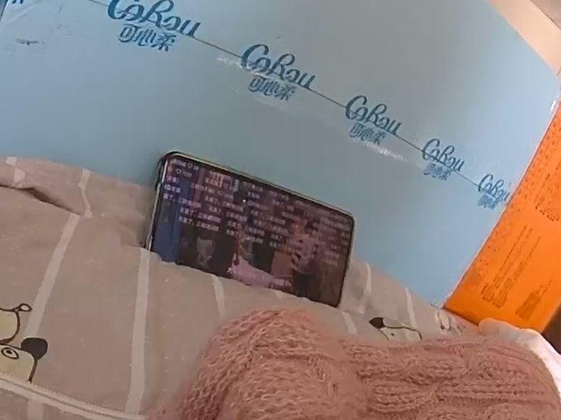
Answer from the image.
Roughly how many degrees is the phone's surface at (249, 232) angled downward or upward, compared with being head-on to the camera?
5 degrees up
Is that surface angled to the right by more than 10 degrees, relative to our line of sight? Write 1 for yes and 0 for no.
1
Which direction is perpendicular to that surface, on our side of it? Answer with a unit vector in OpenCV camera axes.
x=0.62, y=-0.10, z=-0.78
